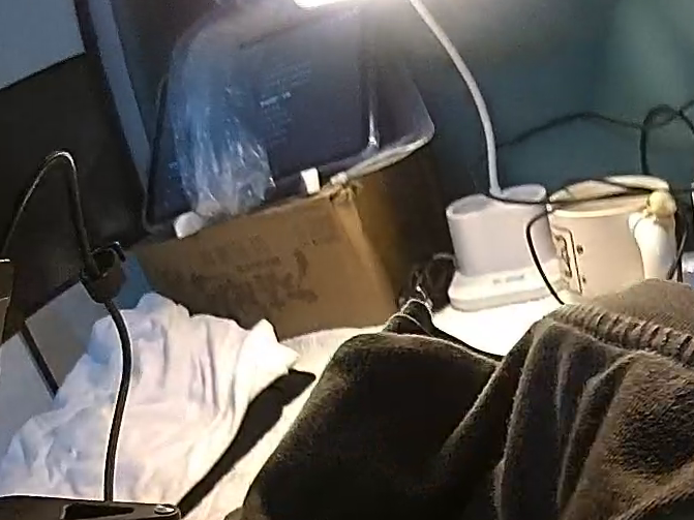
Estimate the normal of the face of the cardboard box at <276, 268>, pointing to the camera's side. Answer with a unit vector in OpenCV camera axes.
(-0.38, 0.47, -0.80)
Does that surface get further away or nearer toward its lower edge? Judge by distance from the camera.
Further away.
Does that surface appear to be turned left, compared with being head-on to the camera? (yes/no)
Yes.
